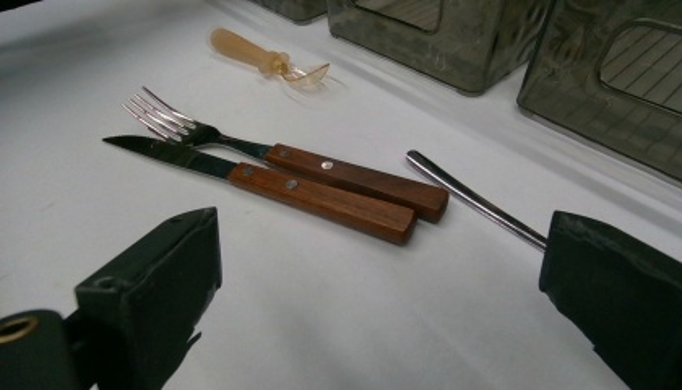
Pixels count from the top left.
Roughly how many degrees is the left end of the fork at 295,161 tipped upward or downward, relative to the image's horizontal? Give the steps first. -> Ends: left 120,111; right 446,205
Result: upward by 16 deg
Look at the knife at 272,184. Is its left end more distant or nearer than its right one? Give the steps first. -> Ends: left 106,132; right 413,229
Axis, right to left (right, down, forward): (-0.88, -0.27, 0.40)
Result: more distant
